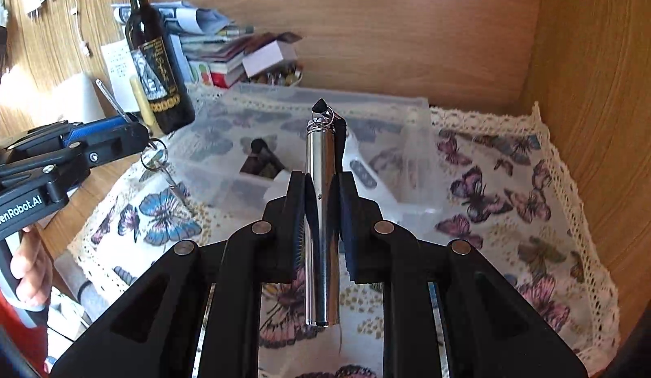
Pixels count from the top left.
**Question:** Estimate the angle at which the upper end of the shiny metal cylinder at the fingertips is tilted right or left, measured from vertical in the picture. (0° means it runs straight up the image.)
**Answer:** 1 degree left

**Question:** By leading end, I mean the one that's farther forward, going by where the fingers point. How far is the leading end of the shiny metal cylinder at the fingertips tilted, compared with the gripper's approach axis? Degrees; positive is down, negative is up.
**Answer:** -45

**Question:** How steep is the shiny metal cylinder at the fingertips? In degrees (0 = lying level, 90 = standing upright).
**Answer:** 25 degrees

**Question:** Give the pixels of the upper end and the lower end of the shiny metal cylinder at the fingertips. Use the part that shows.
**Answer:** (322, 120) and (324, 326)

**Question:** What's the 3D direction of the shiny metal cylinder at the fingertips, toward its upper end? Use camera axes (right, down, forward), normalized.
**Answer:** (-0.02, -0.97, 0.25)

